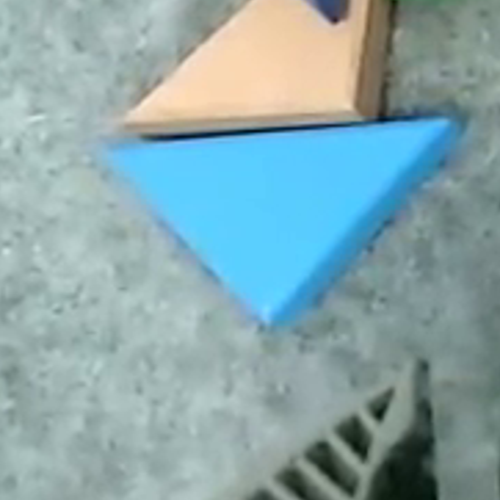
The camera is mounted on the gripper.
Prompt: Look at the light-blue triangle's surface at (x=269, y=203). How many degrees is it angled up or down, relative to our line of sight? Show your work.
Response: Normal (right, down, forward): (-0.46, -0.16, -0.88)
Result: Up by 12 degrees.

